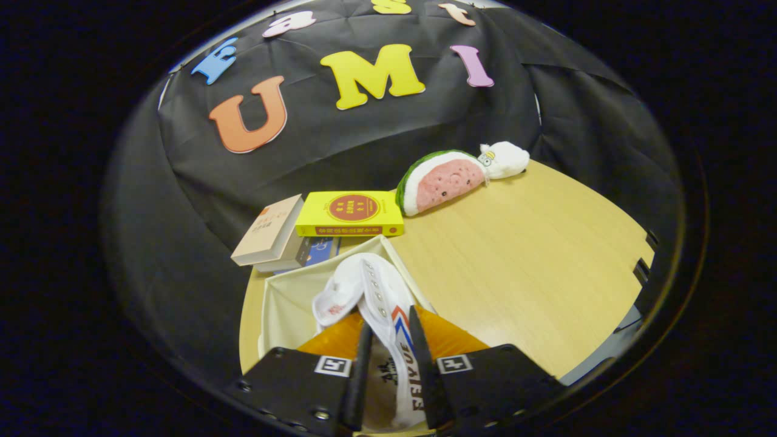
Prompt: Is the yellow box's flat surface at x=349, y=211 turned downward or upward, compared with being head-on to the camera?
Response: up

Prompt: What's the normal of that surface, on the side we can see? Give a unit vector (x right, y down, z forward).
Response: (0.07, -0.76, -0.65)

